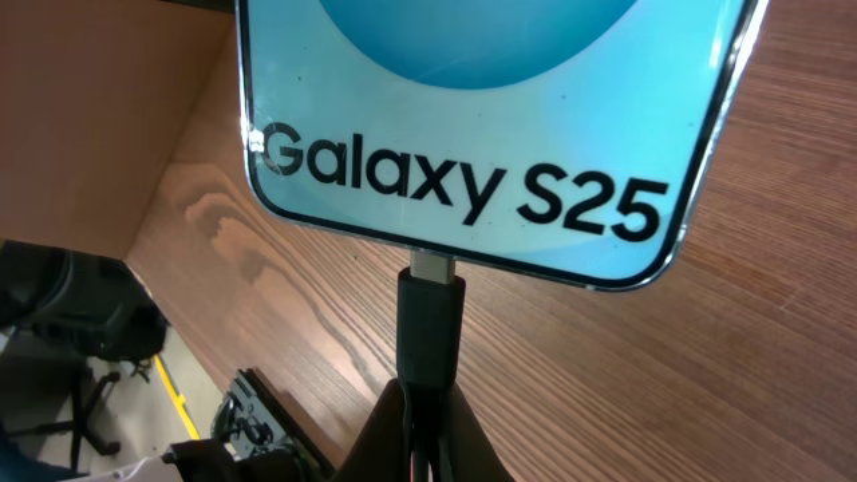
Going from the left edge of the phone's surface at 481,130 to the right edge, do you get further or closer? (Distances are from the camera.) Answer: closer
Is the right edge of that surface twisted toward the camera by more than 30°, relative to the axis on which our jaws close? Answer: nope
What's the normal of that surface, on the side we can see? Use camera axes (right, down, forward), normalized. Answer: (-0.29, 0.31, -0.91)
